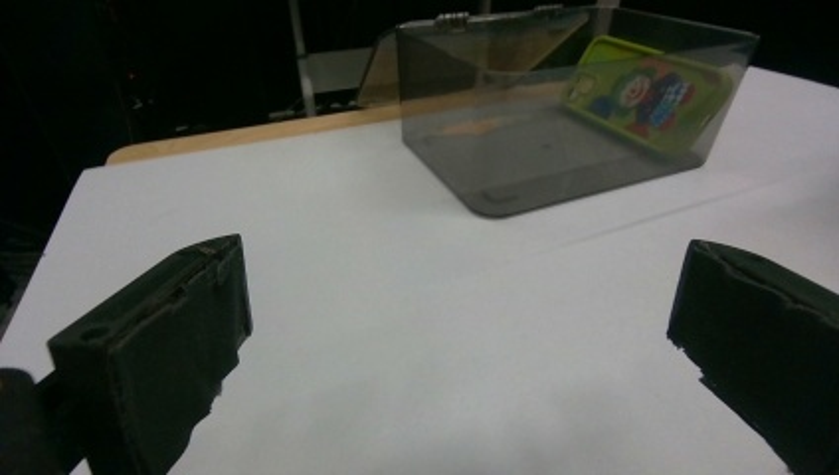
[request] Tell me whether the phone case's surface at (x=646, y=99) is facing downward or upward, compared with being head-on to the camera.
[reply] downward
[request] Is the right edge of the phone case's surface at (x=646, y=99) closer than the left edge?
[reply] no
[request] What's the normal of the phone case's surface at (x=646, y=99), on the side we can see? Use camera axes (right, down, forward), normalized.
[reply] [0.40, 0.54, -0.75]
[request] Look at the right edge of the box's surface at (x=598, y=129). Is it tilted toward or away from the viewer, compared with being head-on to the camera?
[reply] away from the viewer
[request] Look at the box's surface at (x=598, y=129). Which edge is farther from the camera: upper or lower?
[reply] the lower edge
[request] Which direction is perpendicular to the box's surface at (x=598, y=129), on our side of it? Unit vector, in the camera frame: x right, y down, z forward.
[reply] [0.39, 0.54, -0.75]
